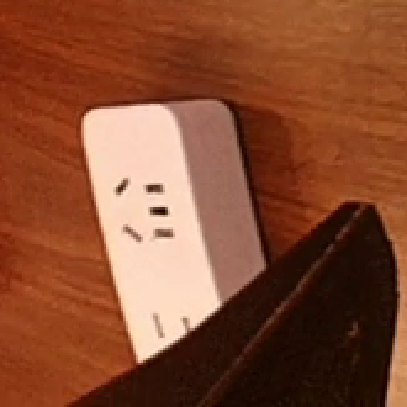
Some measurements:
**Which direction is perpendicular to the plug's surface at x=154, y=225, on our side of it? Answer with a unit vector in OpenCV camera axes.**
(-0.69, 0.22, -0.69)

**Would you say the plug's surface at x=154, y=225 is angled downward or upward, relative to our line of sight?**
Downward.

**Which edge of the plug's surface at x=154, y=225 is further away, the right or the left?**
The left edge.

